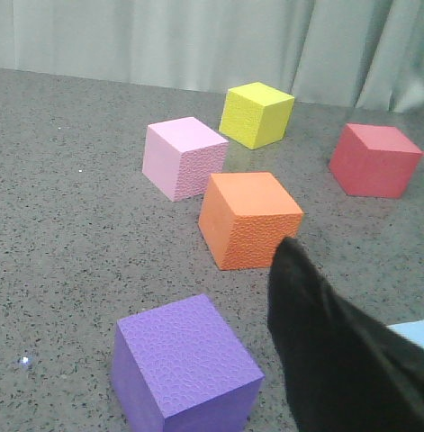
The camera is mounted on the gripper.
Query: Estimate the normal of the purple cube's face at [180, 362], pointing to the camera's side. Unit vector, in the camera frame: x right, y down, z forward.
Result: x=0.19, y=-0.78, z=-0.59
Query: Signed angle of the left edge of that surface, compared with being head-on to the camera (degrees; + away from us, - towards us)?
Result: -11
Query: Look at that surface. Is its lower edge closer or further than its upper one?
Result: Closer.
